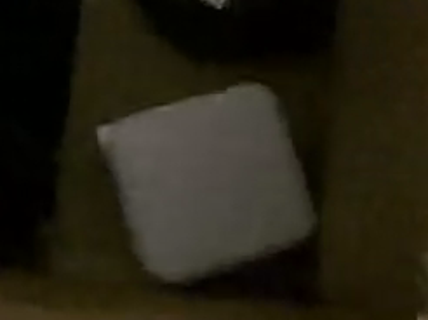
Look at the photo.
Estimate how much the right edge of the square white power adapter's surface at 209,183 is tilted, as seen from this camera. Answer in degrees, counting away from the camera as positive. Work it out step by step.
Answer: Normal (right, down, forward): (0.09, -0.02, -1.00)
Result: 5
